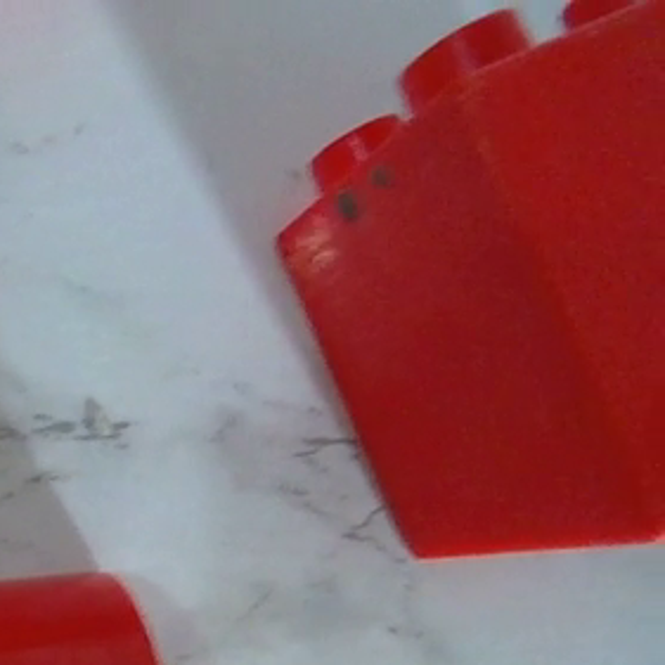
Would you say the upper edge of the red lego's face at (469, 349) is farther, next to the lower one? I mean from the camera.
No
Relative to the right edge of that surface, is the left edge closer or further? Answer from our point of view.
Further
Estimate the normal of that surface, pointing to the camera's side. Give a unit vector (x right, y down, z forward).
(-0.78, 0.32, -0.53)
